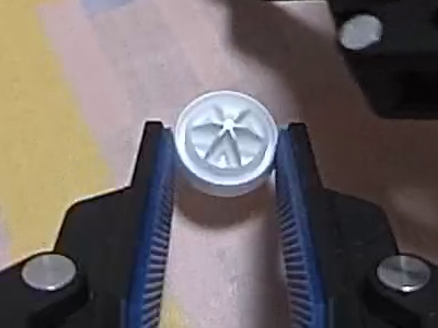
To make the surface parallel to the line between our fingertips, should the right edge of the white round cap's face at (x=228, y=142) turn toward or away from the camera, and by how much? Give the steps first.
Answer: Normal (right, down, forward): [0.01, -0.22, -0.97]
Line between the fingertips: [1.00, 0.00, 0.01]
Result: 0°.
